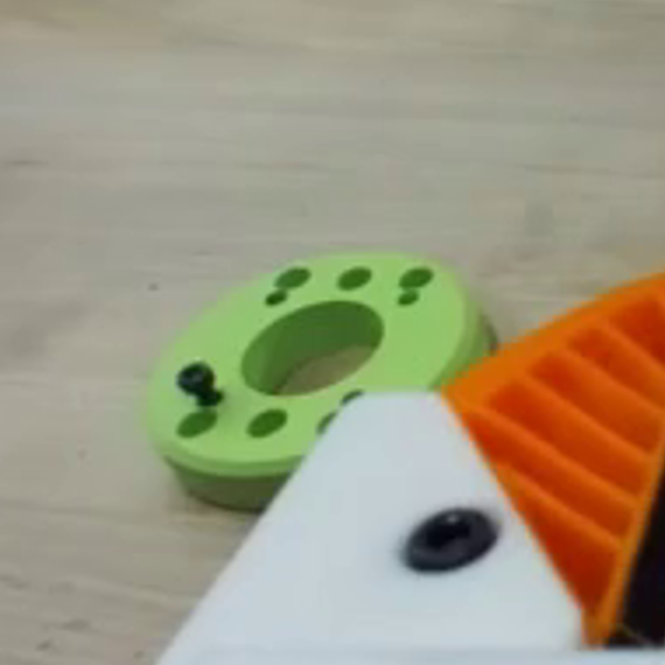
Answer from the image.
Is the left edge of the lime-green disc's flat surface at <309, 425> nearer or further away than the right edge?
Further away.
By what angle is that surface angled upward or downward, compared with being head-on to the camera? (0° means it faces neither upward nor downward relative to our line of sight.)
Up by 45 degrees.
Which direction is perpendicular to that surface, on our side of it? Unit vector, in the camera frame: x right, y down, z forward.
(-0.33, -0.71, -0.62)
